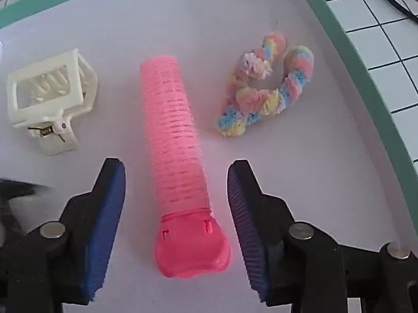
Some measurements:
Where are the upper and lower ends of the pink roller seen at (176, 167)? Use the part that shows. (159, 56) and (195, 277)
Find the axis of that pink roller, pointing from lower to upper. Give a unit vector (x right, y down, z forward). [-0.19, -0.89, 0.41]
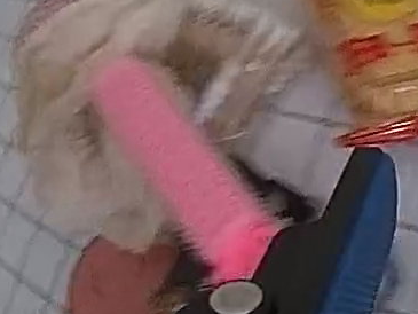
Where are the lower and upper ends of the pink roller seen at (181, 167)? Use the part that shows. (261, 267) and (109, 63)
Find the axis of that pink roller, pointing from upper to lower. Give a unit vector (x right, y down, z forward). [0.50, 0.62, -0.60]
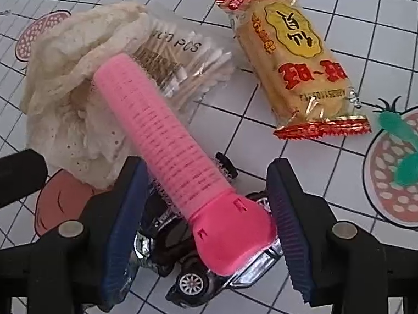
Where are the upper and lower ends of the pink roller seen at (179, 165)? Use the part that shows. (108, 60) and (257, 265)
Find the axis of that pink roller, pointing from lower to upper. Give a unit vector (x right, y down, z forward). [-0.58, -0.74, 0.34]
